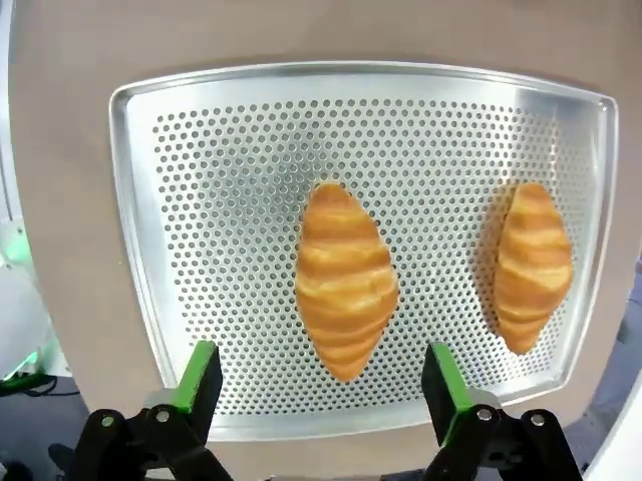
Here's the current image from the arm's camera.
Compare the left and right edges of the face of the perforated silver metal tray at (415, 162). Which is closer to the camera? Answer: The left edge
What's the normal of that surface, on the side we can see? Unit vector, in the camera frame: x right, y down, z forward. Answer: (0.07, 0.30, -0.95)
